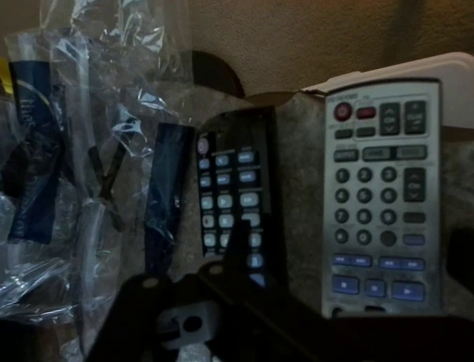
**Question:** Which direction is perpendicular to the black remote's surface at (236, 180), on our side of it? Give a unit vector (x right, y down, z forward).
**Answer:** (-0.51, -0.02, -0.86)

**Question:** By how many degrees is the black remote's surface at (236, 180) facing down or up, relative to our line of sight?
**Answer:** up by 2°

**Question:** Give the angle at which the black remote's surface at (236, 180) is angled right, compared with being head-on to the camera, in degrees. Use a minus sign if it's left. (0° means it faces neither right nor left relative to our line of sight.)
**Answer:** -31

